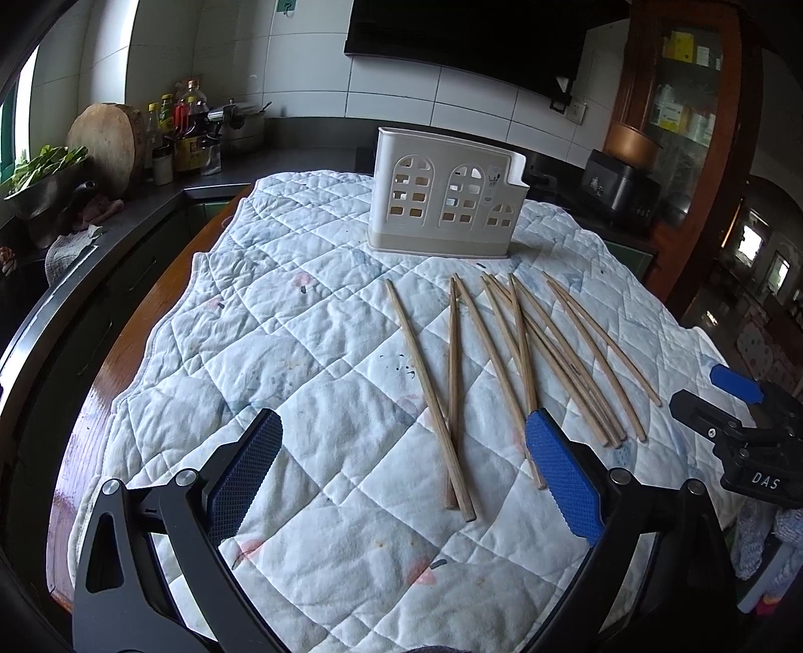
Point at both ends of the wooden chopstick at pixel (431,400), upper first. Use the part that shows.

(389,278) and (472,520)

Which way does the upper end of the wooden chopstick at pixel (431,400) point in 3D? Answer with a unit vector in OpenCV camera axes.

(-0.21, -0.65, 0.73)

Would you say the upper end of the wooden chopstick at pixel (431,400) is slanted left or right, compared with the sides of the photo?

left

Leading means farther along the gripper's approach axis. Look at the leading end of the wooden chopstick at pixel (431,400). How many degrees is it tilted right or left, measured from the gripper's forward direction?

left by 14 degrees

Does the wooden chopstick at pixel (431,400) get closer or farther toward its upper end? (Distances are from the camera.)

farther

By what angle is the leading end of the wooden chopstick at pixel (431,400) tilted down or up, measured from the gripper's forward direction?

up by 26 degrees

